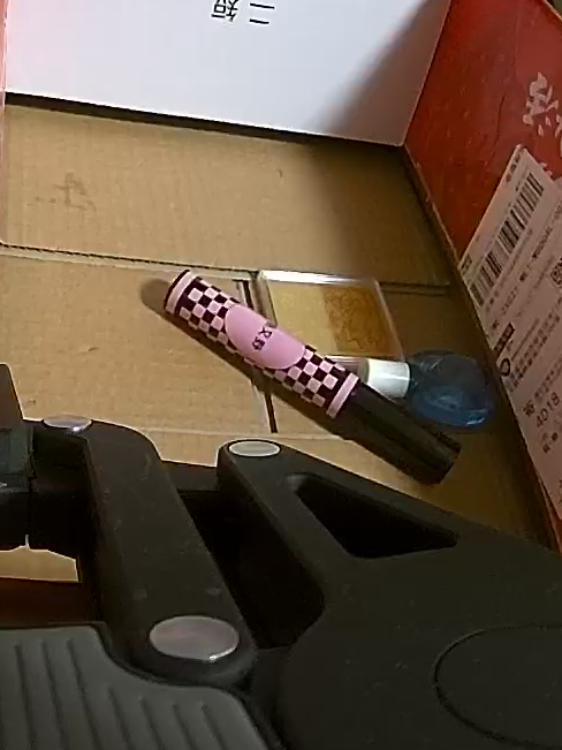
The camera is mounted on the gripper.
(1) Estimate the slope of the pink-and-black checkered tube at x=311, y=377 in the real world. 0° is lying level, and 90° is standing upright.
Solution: 2°.
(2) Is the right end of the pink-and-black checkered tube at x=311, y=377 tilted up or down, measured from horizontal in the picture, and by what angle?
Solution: Down by 35°.
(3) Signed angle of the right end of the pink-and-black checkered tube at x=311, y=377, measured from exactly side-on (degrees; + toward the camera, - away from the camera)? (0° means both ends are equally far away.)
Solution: 2
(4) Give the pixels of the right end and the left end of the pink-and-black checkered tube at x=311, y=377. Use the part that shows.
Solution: x=447, y=472 and x=172, y=282
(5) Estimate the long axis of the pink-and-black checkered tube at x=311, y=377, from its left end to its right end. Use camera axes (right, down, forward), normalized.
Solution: (0.82, 0.56, -0.06)
